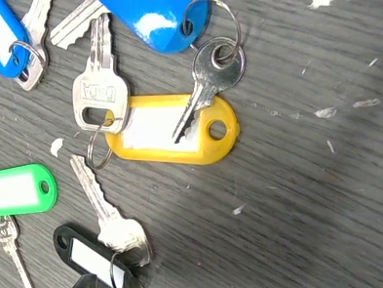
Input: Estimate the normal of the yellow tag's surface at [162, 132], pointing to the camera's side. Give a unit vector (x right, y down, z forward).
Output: [-0.41, 0.10, -0.91]
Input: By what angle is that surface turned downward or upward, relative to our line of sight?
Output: down by 5 degrees
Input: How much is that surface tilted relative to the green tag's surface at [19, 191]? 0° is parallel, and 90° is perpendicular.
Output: 4 degrees
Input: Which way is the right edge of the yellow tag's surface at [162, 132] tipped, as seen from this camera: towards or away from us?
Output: towards
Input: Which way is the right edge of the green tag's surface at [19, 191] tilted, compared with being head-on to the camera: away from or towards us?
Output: towards
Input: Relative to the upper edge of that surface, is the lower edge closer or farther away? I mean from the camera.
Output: farther away
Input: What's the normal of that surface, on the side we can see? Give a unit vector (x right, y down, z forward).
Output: [-0.35, 0.12, -0.93]
